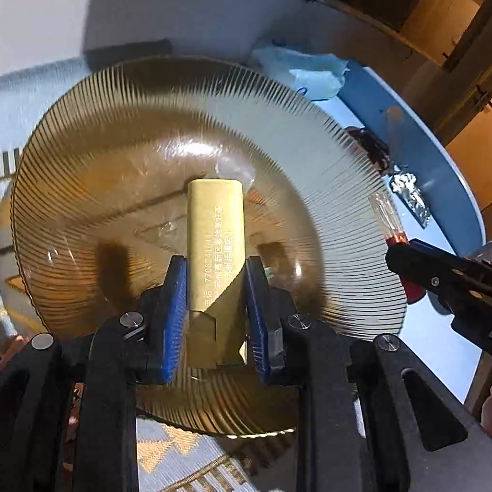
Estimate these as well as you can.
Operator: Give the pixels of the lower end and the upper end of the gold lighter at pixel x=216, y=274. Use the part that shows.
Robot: x=214, y=368 and x=218, y=179
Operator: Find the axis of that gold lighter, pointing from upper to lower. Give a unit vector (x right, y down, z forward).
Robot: (0.01, 0.98, -0.21)
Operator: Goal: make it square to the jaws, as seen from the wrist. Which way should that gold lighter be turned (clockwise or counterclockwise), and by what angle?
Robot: Turn it CCW by 2°.
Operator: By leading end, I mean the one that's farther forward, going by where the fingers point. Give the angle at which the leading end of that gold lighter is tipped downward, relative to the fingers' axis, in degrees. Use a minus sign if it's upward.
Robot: -51
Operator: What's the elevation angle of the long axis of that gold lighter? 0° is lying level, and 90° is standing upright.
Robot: 11°.
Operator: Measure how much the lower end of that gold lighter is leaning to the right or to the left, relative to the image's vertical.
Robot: Left by 1°.
